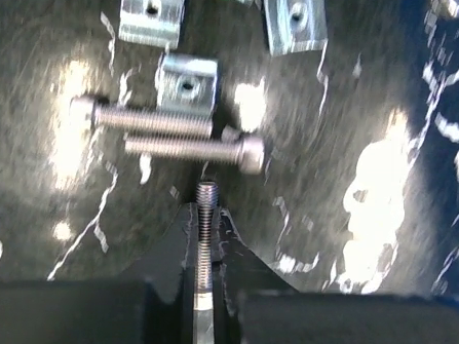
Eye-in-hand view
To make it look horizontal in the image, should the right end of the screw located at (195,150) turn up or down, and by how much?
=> Turn it 5° up.
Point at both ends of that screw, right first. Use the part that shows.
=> (264,156) and (125,144)
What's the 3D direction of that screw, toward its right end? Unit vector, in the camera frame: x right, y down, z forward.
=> (0.99, 0.08, 0.10)
